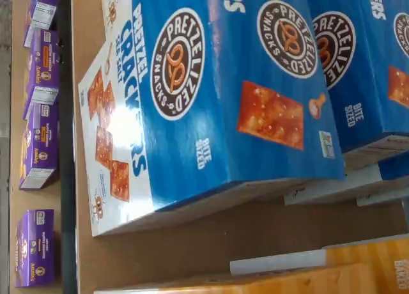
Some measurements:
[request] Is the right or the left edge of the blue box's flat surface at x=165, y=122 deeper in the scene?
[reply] The left edge.
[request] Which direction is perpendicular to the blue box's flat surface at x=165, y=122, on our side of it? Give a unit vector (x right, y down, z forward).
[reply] (-0.83, -0.05, -0.55)
